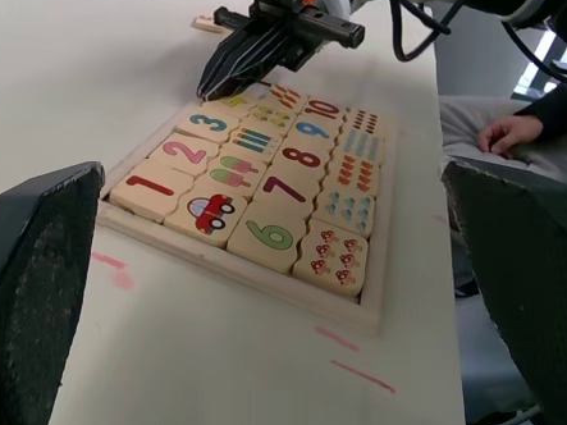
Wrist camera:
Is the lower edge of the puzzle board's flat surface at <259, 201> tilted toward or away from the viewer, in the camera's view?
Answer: Toward
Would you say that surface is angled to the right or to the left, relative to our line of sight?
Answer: Right
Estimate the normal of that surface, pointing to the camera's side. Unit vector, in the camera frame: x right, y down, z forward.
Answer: [0.27, -0.77, -0.59]
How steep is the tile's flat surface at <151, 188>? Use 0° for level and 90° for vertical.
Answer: 1 deg
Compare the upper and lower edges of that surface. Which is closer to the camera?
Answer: The lower edge
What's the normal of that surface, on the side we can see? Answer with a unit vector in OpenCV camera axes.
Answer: [0.26, -0.78, -0.56]
